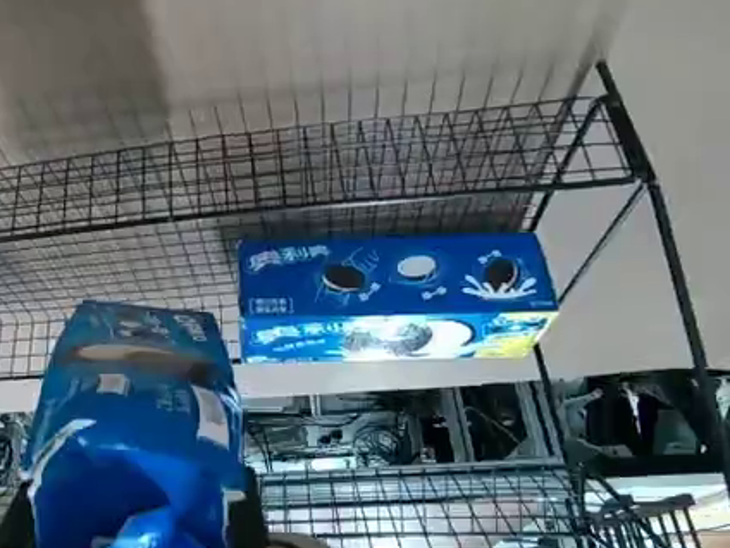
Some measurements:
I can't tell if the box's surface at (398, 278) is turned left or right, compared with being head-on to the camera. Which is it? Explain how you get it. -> Normal (right, down, forward): x=0.13, y=-0.49, z=-0.86
Result: Right
